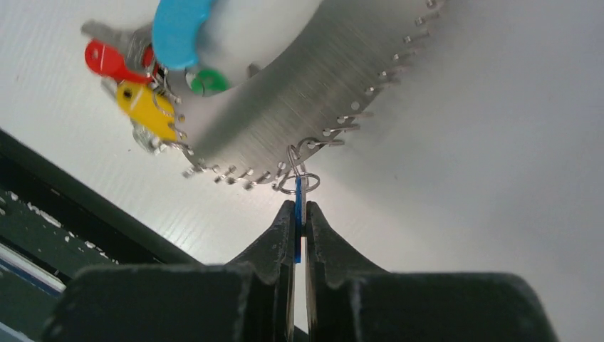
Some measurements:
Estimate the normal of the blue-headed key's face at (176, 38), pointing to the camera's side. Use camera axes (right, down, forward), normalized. (0.10, 0.28, -0.96)
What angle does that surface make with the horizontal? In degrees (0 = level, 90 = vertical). 11°
